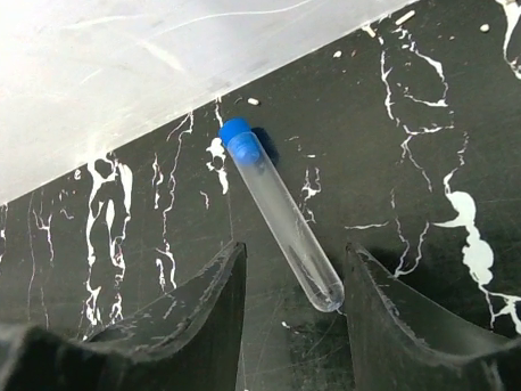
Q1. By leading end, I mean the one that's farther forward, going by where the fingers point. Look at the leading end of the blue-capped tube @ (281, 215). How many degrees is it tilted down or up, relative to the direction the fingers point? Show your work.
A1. Ends: upper (228, 121); lower (335, 309)
Axis, lower to upper (right, down, forward): x=-0.45, y=-0.80, z=0.39
Fingers: x=0.06, y=-0.76, z=0.65
Result: 17 deg up

